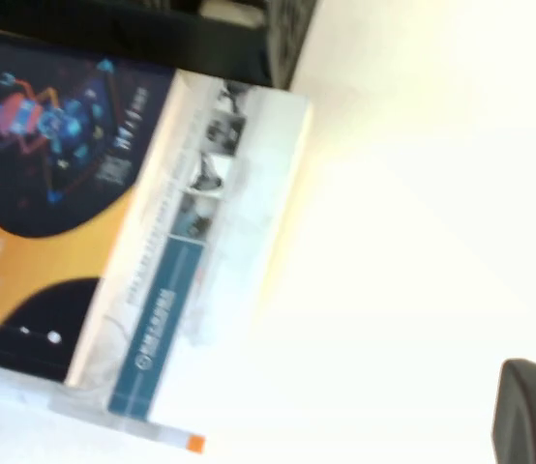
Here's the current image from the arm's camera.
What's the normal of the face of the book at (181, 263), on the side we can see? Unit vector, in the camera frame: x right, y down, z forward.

(-0.05, -0.29, -0.95)

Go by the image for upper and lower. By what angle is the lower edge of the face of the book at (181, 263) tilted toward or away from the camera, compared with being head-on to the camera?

Toward the camera by 14°

